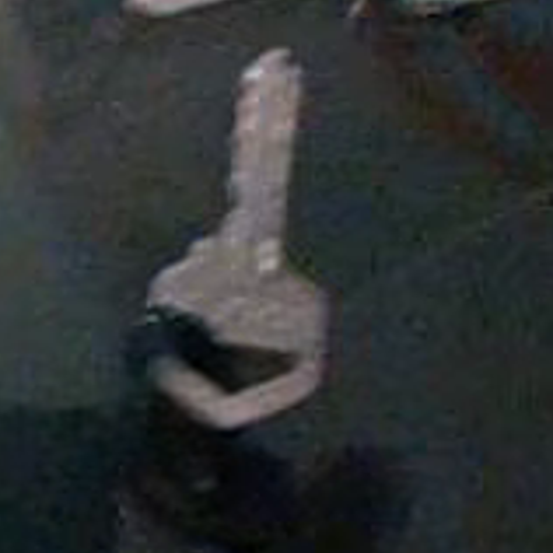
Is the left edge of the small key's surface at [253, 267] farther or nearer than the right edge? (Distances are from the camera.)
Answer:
nearer
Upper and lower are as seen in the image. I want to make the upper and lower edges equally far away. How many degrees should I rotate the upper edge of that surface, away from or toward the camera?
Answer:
turn it 7 deg toward the camera
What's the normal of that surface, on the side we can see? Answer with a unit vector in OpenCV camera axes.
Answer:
x=0.26, y=-0.12, z=-0.96
